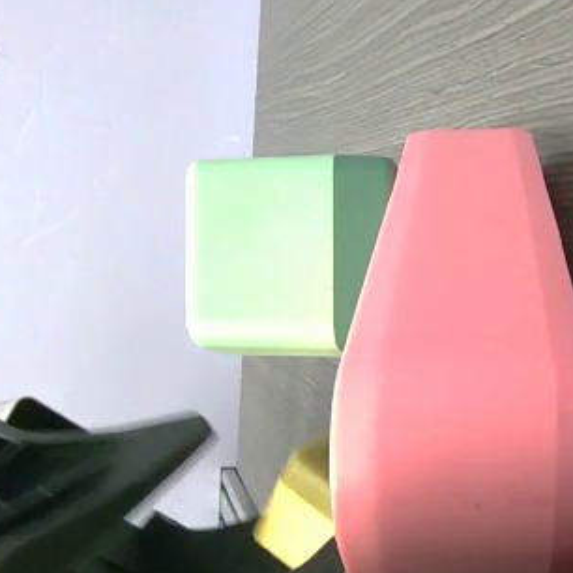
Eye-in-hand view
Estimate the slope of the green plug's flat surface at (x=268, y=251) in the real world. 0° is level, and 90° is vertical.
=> 54°
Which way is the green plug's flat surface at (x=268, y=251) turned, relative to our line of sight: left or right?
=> left
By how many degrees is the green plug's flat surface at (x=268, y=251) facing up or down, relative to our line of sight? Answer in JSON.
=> {"direction": "up", "degrees": 12}
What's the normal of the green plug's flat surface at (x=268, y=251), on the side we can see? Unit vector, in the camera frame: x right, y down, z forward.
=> [-0.39, -0.16, -0.91]
